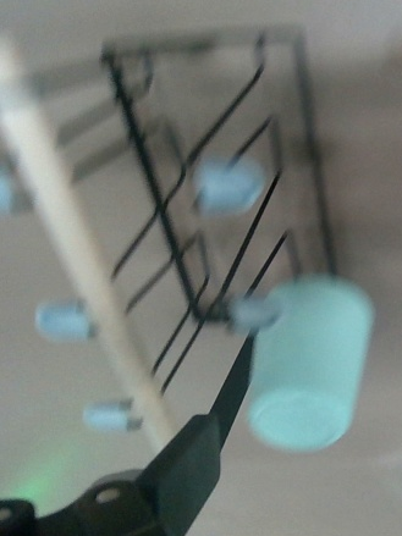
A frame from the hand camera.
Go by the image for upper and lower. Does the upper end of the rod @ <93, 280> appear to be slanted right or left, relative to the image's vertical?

Left.

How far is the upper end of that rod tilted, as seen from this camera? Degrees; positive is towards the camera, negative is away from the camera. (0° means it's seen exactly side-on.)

25

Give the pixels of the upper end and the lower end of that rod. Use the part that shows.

<6, 93> and <169, 444>

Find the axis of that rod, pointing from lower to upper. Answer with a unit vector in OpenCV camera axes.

(-0.27, -0.87, -0.41)

